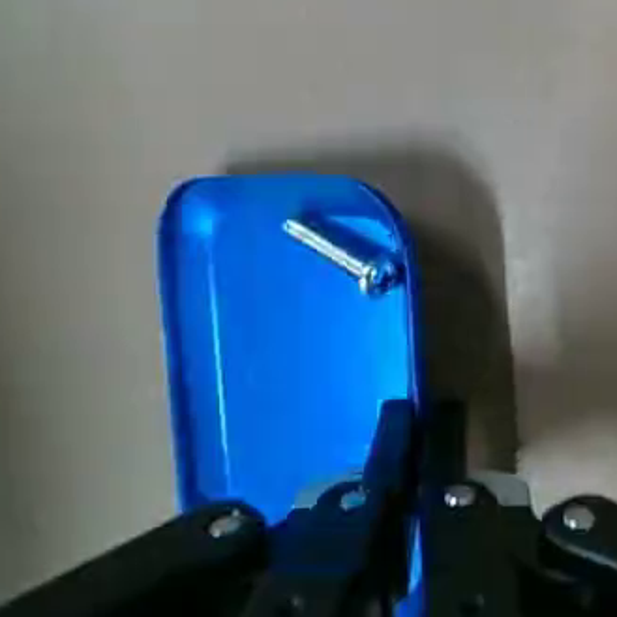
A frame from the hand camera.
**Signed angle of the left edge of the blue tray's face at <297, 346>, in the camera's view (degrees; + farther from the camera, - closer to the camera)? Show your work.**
Normal (right, down, forward): [-0.62, 0.21, -0.76]
Result: 40

